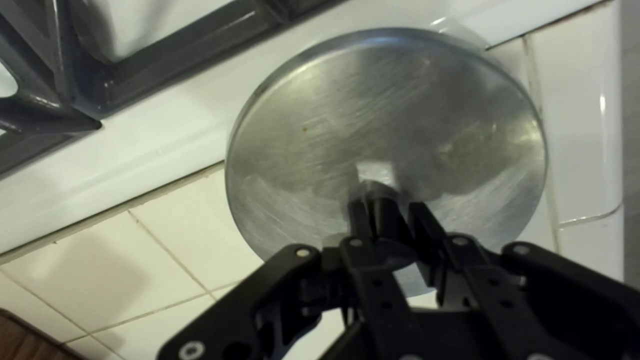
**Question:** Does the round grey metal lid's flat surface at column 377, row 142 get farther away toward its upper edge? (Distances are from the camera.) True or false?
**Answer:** False

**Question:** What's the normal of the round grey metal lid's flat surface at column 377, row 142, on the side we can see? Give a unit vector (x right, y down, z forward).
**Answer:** (-0.06, 0.57, -0.82)

